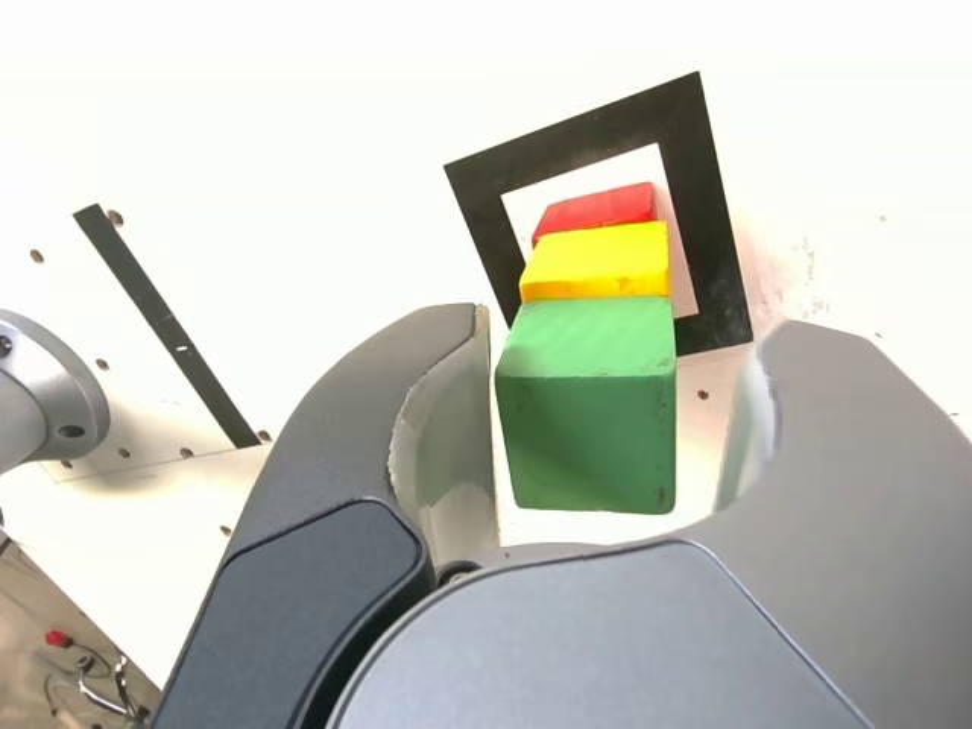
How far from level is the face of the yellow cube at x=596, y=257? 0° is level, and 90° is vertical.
90 deg.
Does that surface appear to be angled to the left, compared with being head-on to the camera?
Yes.
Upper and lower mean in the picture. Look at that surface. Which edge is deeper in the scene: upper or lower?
Upper.
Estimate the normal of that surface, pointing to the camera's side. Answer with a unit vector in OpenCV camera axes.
[-0.20, -0.85, -0.48]
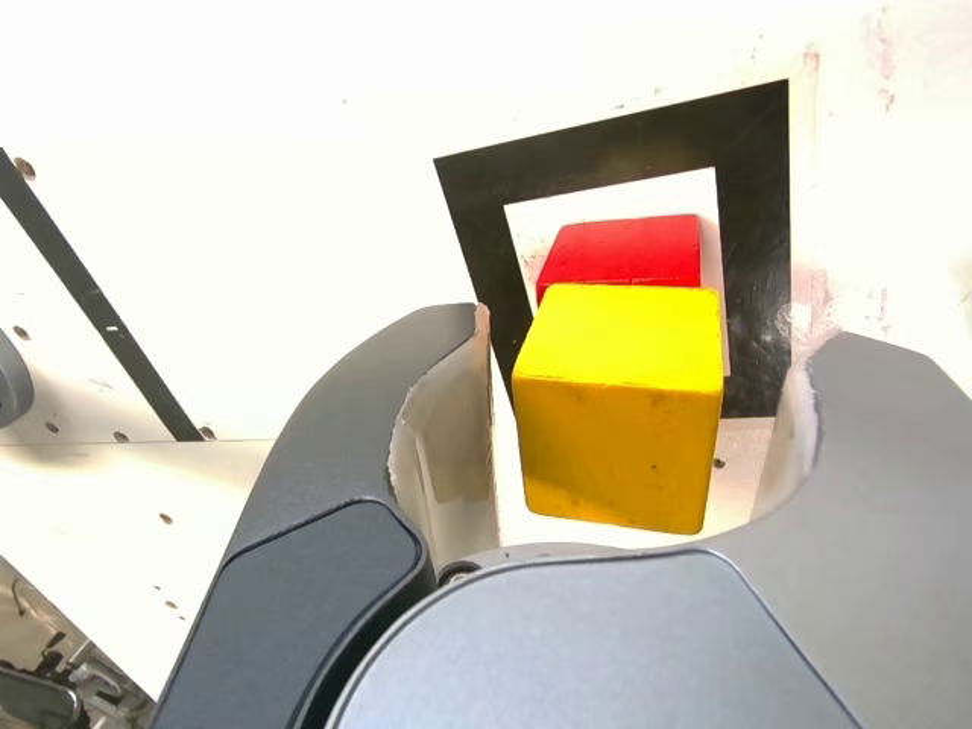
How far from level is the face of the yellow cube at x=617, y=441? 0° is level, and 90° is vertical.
10 deg.
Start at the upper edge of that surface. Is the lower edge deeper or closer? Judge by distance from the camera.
Deeper.
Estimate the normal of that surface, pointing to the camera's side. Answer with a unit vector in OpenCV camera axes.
[-0.31, 0.43, -0.85]
